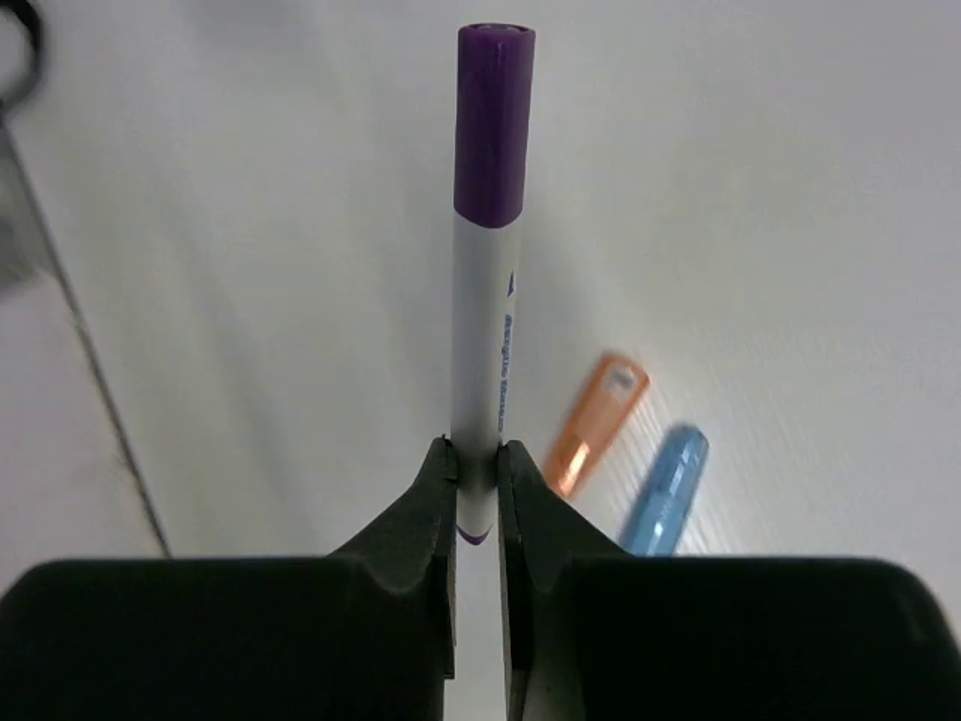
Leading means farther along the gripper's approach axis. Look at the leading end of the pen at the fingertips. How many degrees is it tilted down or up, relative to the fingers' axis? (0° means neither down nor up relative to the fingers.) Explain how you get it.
Ends: upper (495, 24); lower (473, 544)
Axis, lower to upper (right, down, forward): x=0.03, y=-0.85, z=-0.53
Fingers: x=0.00, y=-0.75, z=0.67
Result: 73 degrees up

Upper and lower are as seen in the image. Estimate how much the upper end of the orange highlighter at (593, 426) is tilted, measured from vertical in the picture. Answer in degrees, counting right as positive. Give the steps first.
Ends: upper (632, 360); lower (553, 491)
Result: 31

